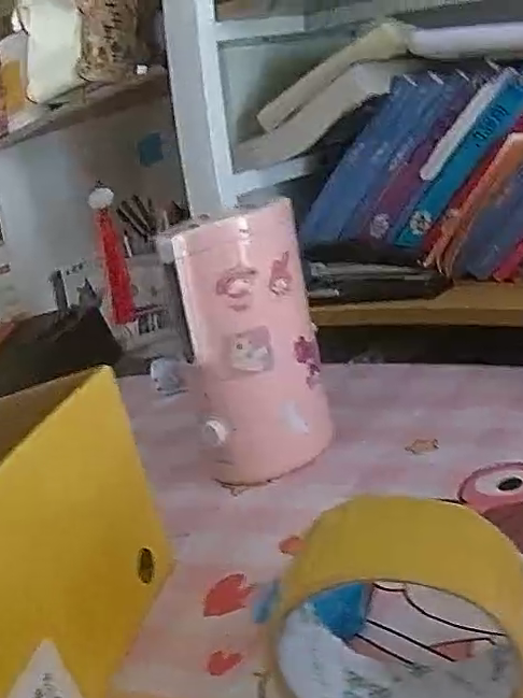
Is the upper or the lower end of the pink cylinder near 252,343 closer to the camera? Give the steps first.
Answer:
Ends: upper 223,211; lower 287,475
Axis, lower to upper (right, down, forward): x=-0.27, y=-0.93, z=-0.26
Result: Upper
